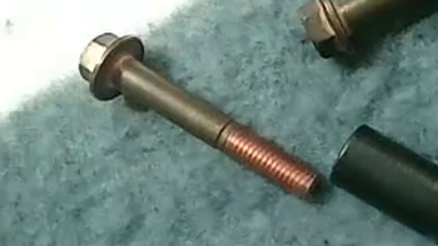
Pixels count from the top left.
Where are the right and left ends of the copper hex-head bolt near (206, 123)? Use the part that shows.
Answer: (318, 189) and (83, 50)
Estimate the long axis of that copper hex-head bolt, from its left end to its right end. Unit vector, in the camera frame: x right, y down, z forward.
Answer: (0.81, 0.48, -0.34)
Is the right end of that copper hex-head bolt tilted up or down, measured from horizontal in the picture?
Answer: down
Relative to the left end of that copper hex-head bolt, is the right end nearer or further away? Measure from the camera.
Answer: nearer
